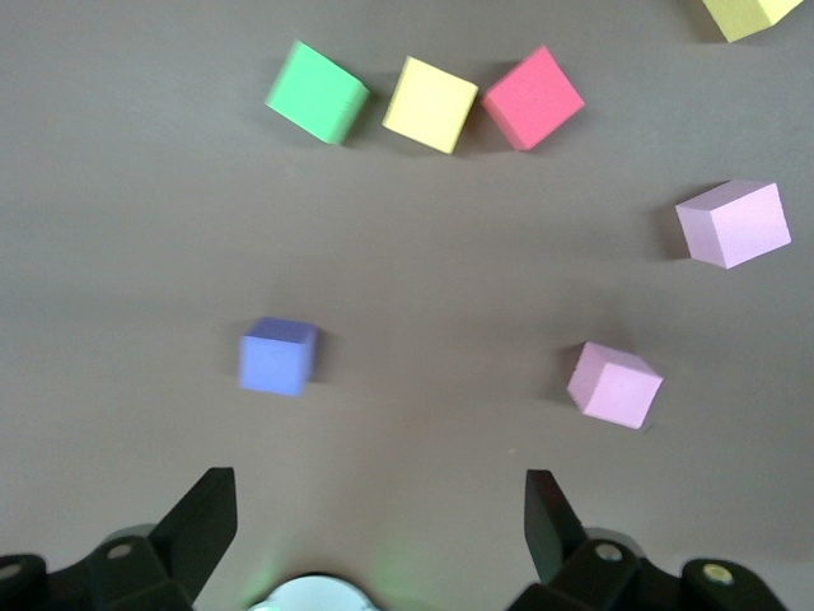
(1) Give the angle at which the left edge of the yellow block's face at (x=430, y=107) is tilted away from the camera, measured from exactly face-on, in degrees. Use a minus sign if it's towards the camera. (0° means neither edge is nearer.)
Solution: 1
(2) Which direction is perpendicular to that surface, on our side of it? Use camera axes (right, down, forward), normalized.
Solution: [-0.07, 0.26, -0.96]
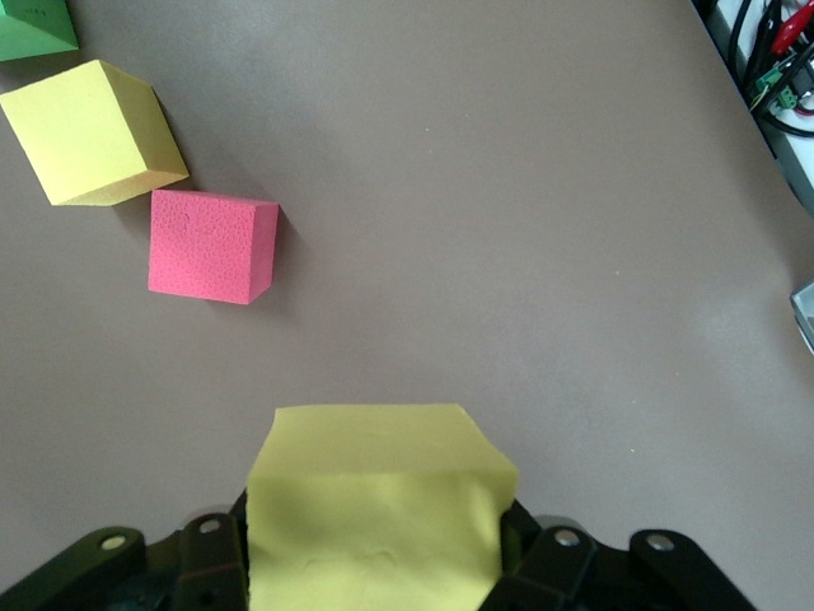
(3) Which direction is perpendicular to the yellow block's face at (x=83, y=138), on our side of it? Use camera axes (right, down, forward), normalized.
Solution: [0.03, 0.20, -0.98]
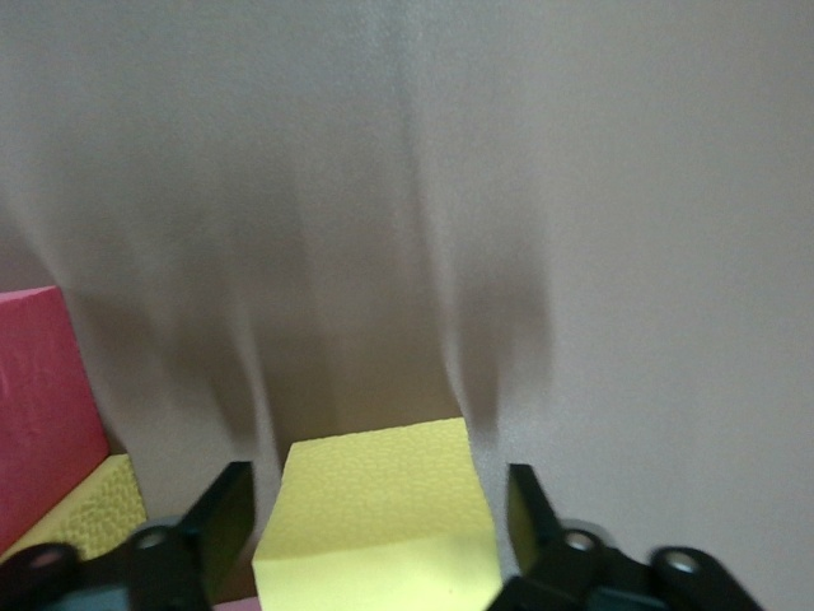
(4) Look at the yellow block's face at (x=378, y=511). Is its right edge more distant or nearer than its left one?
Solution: Nearer.
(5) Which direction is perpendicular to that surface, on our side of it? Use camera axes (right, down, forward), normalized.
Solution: [-0.12, -0.97, -0.22]
